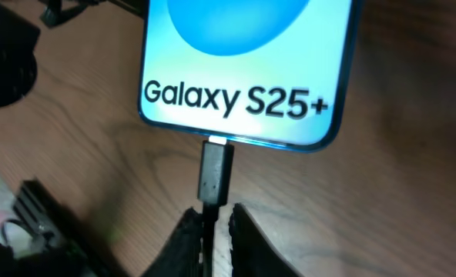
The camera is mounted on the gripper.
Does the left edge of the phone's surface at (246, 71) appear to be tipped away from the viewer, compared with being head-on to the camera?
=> Yes.
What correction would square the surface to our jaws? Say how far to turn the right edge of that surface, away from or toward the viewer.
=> Turn it away from the viewer by 25 degrees.
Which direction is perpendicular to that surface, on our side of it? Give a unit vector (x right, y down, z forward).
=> [-0.35, 0.02, -0.94]
